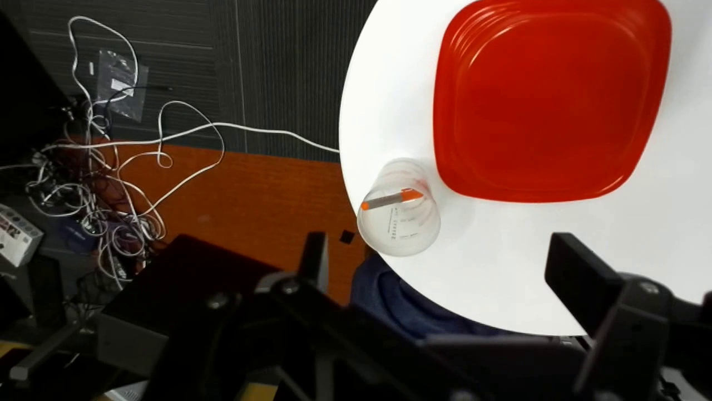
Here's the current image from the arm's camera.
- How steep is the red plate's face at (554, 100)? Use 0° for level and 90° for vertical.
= 3°
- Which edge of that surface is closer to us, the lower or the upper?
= upper
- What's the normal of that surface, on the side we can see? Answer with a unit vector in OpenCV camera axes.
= (-0.13, 0.48, -0.87)
